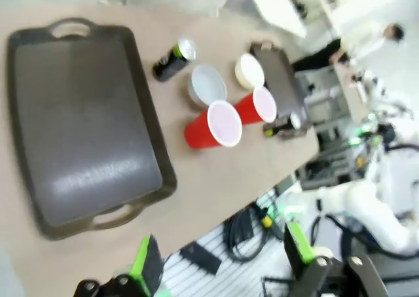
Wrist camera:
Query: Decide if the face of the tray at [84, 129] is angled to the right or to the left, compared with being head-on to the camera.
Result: right
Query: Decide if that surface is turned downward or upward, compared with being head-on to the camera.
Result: up
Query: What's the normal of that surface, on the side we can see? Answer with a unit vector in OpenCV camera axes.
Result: (0.67, -0.20, -0.72)
